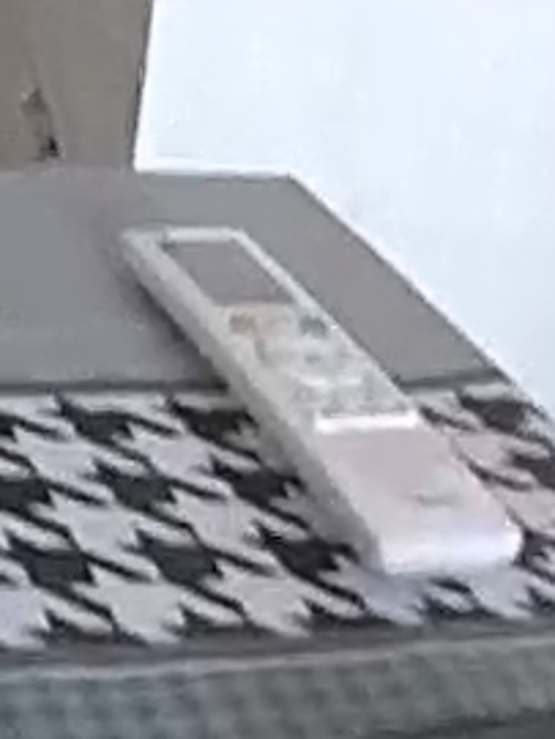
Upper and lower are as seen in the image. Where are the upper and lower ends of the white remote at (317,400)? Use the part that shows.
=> (141,210) and (482,599)
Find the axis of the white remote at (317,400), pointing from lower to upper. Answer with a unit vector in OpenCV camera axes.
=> [-0.45, -0.47, 0.76]
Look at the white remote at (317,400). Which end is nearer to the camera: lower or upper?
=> Lower.
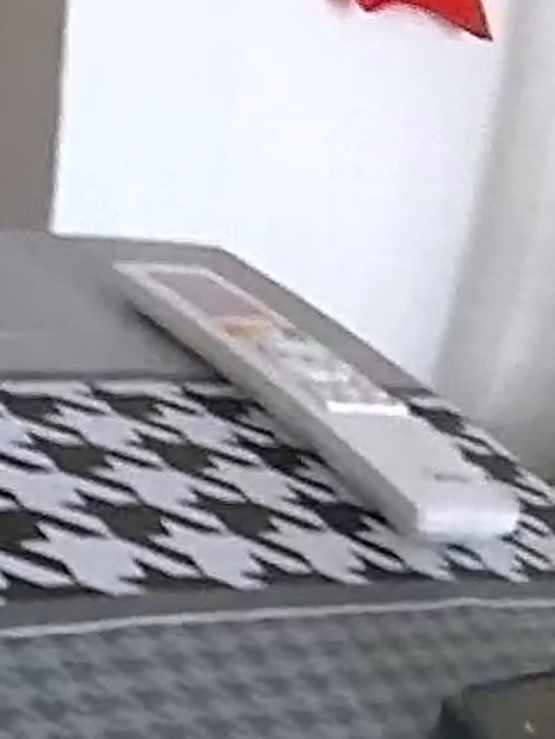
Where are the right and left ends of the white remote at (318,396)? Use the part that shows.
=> (497,554) and (123,258)
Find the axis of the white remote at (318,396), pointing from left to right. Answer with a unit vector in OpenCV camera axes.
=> [0.58, 0.42, -0.70]
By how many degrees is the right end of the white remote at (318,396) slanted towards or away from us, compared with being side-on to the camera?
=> Towards by 44°.
